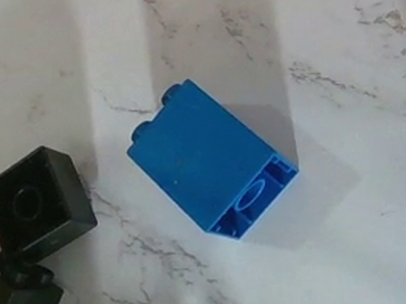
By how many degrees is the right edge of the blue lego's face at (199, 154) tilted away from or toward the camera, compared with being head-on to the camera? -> 21 degrees toward
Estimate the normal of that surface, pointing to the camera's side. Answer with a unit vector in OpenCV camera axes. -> x=-0.35, y=-0.20, z=-0.91
